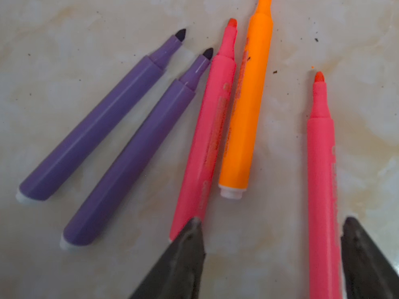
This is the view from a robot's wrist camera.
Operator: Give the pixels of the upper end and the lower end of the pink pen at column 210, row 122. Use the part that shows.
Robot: column 234, row 19 and column 183, row 242
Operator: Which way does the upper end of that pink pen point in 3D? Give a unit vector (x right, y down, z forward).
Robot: (0.21, -0.98, -0.01)
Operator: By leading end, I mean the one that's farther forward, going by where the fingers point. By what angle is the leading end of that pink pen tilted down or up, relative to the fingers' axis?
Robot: up by 48 deg
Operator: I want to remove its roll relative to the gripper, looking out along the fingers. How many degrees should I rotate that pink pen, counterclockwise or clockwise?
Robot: turn it counterclockwise by 15 deg
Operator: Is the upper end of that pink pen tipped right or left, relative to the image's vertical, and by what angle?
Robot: right by 13 deg
